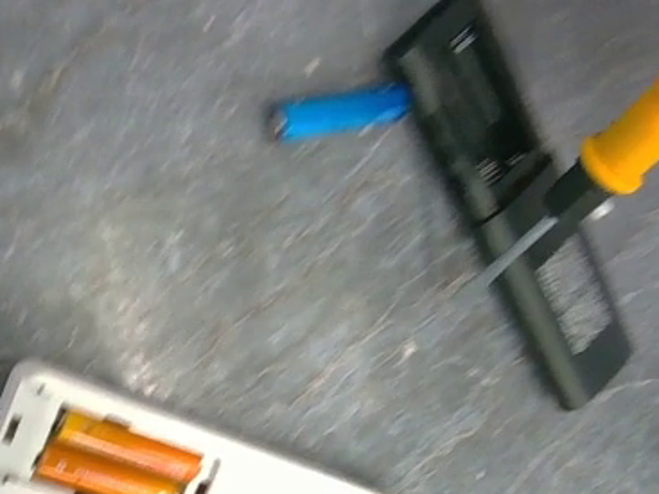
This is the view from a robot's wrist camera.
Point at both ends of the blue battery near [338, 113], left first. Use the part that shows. [270, 125] and [410, 101]
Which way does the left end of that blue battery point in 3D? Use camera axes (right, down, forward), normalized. (-0.80, 0.19, -0.57)
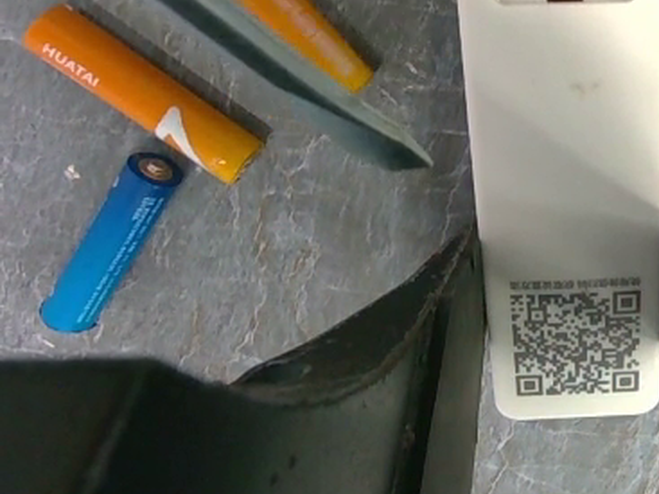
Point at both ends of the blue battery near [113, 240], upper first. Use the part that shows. [161, 156] and [60, 331]
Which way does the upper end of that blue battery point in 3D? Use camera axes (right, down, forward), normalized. (0.46, -0.70, -0.54)
